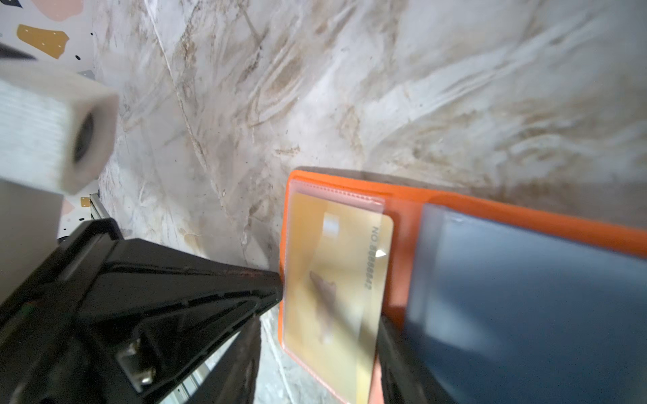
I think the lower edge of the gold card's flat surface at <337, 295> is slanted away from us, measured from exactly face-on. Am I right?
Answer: yes
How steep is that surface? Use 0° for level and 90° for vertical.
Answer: 1°
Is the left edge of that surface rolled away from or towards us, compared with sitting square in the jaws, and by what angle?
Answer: away by 38°
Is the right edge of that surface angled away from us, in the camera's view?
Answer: no
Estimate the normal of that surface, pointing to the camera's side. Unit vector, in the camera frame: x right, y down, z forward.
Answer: (-0.60, 0.09, -0.80)
